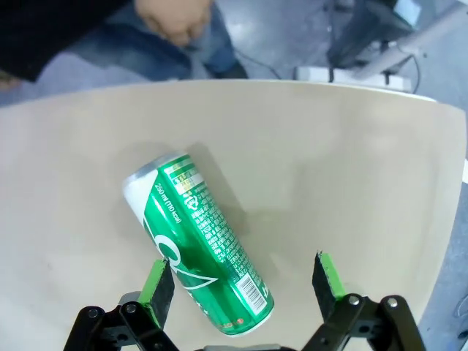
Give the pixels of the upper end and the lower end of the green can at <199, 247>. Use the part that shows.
<151, 162> and <252, 329>

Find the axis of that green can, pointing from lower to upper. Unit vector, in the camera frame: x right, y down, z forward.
x=-0.47, y=-0.88, z=-0.09

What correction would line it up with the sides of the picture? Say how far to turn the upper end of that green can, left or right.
turn it 31° right

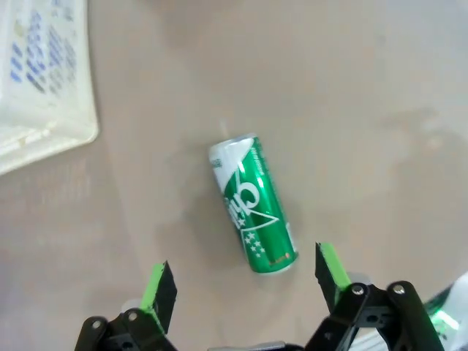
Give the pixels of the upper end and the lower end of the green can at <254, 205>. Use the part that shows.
<231, 139> and <276, 272>

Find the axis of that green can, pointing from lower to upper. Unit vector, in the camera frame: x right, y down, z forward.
x=-0.33, y=-0.94, z=-0.08

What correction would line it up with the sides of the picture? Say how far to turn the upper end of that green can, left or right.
turn it 19° right

